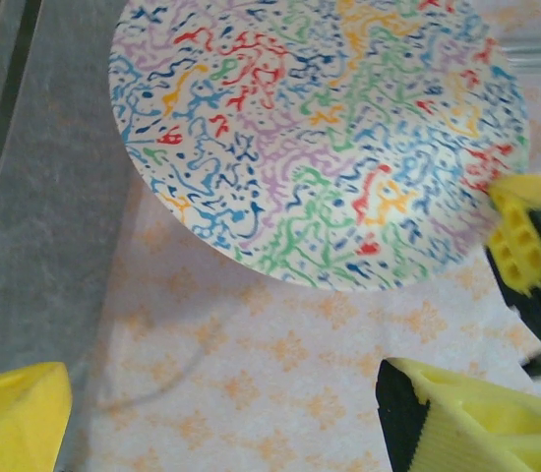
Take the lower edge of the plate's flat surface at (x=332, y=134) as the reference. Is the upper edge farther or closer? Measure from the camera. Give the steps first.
Normal (right, down, forward): [0.21, -0.28, -0.94]
Result: farther
